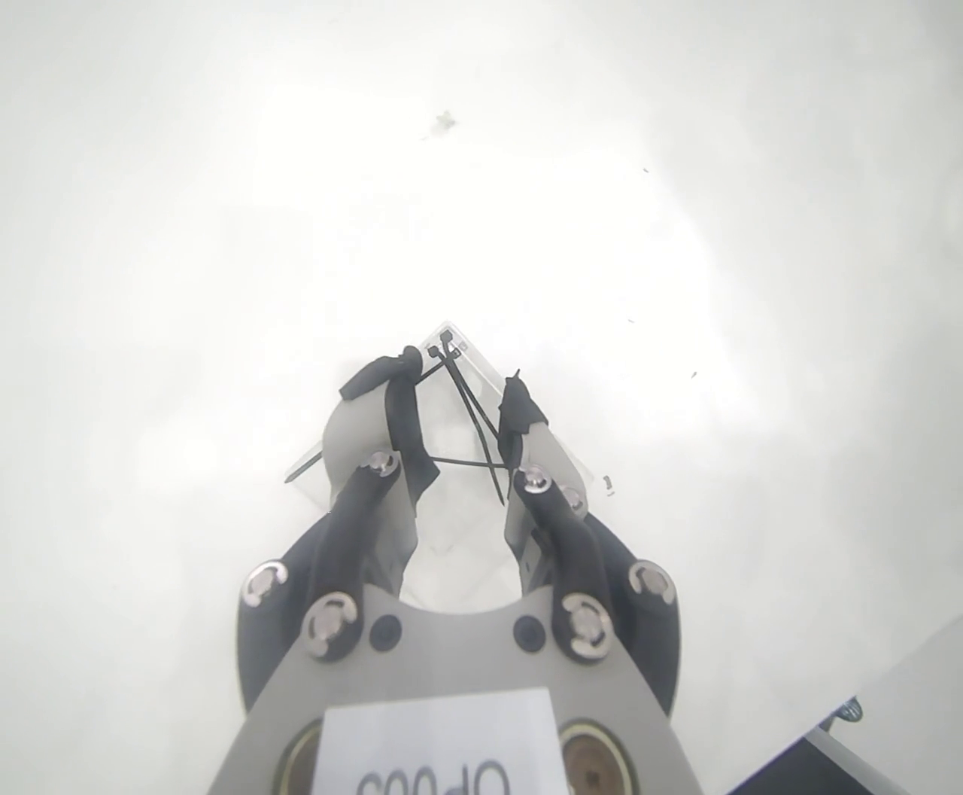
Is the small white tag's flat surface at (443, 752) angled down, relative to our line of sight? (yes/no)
No

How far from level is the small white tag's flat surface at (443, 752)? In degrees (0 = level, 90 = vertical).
66 degrees

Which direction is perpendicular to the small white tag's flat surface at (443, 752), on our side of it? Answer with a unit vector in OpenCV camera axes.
[0.03, -0.88, -0.48]

